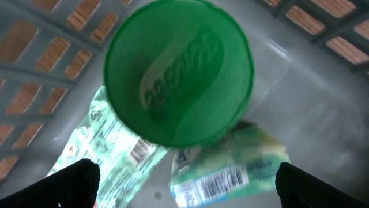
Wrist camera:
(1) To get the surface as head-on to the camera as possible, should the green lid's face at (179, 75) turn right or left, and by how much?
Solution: turn it 8° right
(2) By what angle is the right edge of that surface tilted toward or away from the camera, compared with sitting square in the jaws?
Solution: 6° toward
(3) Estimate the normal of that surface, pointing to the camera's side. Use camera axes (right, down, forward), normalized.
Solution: [-0.11, 0.02, -0.99]
